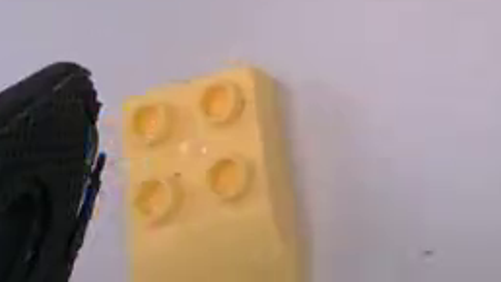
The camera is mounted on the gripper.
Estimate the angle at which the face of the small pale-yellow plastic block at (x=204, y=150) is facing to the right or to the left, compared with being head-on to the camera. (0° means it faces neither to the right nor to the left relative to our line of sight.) to the left by 19 degrees
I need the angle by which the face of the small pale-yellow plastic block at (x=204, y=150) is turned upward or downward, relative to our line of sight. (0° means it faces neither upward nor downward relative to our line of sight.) upward by 6 degrees
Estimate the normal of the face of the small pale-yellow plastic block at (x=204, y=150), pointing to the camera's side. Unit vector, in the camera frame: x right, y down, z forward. x=-0.27, y=-0.10, z=-0.96
